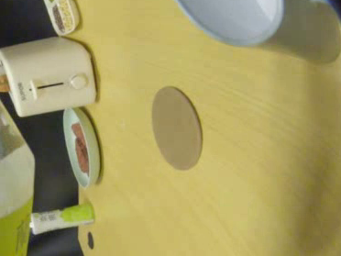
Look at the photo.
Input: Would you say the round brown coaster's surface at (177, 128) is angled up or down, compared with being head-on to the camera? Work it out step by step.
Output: Normal (right, down, forward): (-0.87, 0.13, -0.48)
Result: Down
